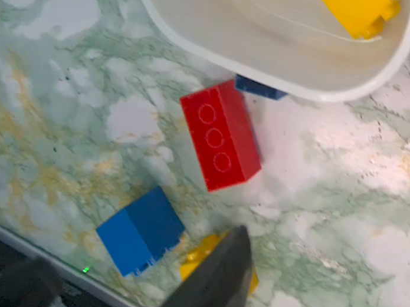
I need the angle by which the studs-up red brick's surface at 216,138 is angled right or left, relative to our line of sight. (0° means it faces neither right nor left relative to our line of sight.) 35 degrees left
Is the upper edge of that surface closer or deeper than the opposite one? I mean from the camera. closer
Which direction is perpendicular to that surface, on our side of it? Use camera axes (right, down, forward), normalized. x=-0.56, y=0.31, z=-0.77
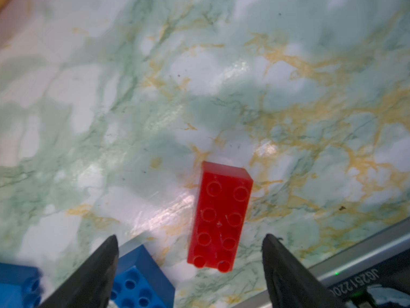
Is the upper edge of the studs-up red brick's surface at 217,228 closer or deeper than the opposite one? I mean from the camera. closer
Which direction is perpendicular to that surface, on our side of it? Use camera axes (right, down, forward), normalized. x=0.10, y=0.23, z=-0.97
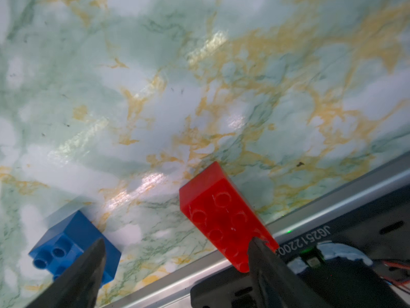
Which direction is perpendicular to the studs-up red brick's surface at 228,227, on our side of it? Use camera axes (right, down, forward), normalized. x=0.19, y=0.31, z=-0.93
